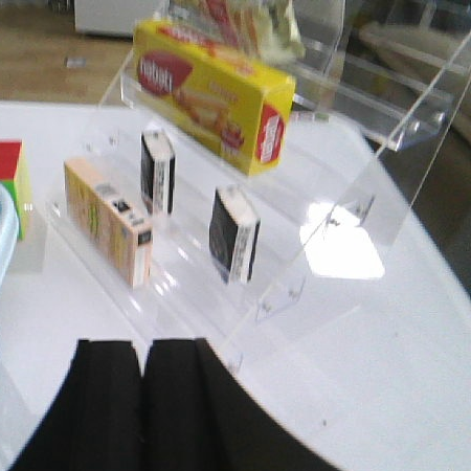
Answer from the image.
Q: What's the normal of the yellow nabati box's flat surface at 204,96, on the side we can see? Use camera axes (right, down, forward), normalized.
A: x=-0.74, y=0.35, z=-0.57
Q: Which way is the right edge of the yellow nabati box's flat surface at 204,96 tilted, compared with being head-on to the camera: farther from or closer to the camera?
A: closer to the camera
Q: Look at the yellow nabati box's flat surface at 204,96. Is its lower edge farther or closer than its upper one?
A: farther
